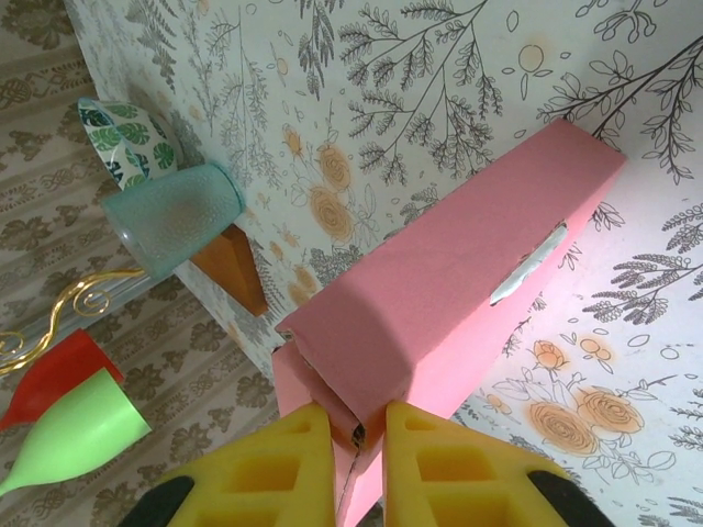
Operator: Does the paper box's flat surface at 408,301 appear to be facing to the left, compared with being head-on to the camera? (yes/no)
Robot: no
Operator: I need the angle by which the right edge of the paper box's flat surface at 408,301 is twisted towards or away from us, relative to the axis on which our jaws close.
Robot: 6 deg away
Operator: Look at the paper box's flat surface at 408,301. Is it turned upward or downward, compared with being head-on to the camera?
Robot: up
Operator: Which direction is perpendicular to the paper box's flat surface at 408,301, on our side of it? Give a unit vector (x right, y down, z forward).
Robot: [0.09, -0.55, -0.83]
